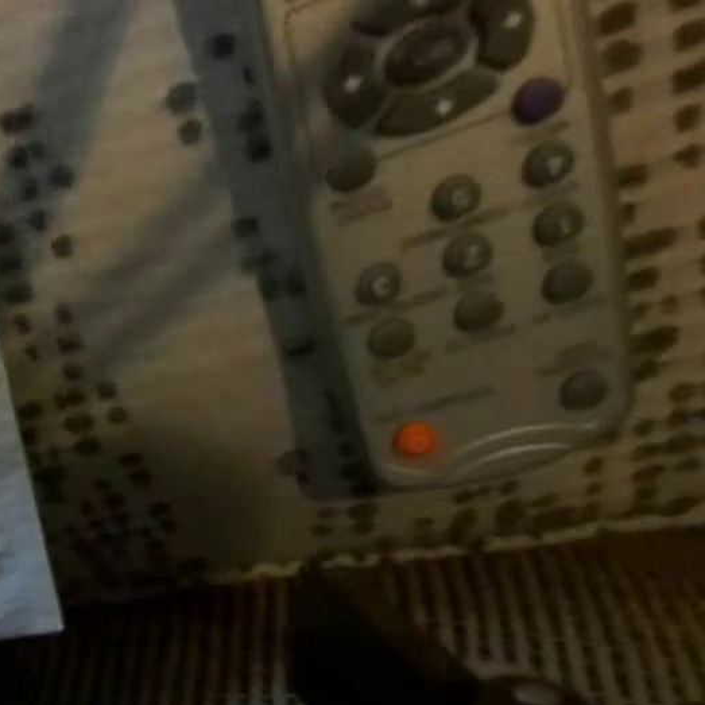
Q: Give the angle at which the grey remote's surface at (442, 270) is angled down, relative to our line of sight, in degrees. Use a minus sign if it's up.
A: 14
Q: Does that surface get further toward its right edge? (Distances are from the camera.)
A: Yes
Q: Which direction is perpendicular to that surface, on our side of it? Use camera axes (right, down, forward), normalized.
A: x=0.25, y=0.30, z=-0.92
